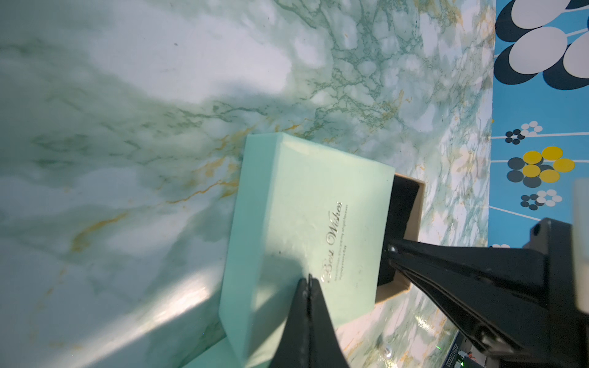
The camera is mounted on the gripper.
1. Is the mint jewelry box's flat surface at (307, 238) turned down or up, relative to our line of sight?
Down.
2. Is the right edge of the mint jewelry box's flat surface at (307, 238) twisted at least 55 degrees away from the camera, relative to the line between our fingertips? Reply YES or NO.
NO
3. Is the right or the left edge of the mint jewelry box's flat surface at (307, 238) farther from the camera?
The right edge.
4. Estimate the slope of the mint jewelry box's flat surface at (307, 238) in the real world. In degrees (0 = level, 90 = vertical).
1 degree.
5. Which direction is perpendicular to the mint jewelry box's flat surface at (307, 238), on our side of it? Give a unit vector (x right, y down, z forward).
x=0.57, y=0.11, z=-0.81
